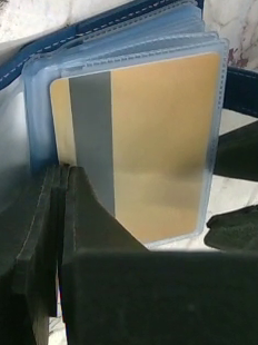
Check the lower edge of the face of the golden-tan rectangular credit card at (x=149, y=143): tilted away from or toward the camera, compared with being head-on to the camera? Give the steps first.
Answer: Normal (right, down, forward): x=0.34, y=0.63, z=-0.69
Result: Away
